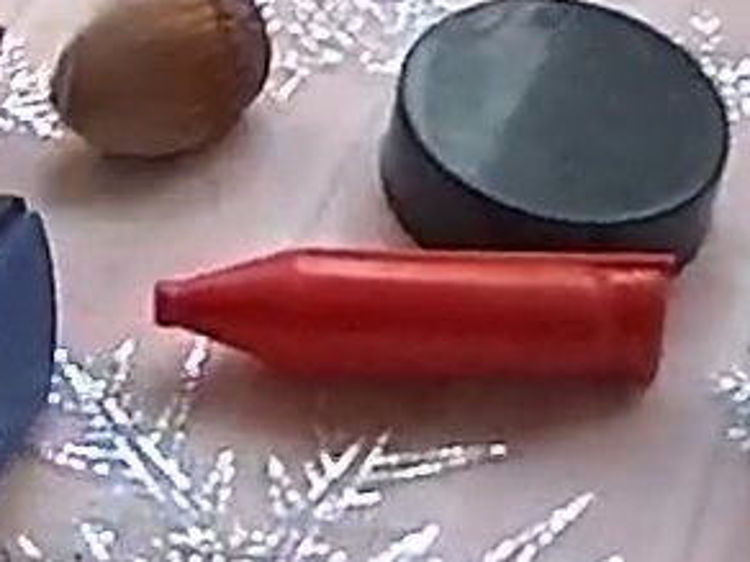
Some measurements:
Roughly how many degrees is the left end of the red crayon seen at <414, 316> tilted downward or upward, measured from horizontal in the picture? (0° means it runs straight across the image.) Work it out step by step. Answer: Ends: left <154, 308>; right <674, 318>
Result: up by 1°
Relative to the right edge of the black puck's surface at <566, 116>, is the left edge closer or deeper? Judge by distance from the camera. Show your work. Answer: Normal (right, down, forward): [0.07, -0.70, -0.71]
Result: closer
